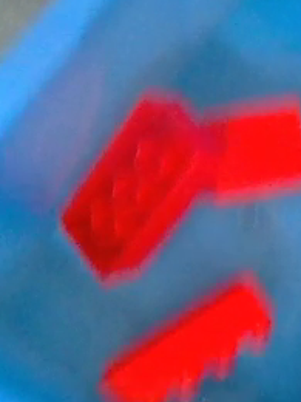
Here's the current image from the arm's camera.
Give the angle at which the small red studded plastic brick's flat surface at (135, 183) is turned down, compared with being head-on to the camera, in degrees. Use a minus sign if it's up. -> -6
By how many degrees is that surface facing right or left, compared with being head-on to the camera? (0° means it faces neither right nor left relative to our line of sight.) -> 21° left.
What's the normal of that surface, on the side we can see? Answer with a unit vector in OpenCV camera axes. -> (-0.33, -0.07, -0.94)
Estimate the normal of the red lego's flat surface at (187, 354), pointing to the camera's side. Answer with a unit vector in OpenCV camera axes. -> (-0.08, -0.11, -0.99)
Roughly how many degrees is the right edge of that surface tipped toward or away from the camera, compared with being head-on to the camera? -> 1° toward the camera.
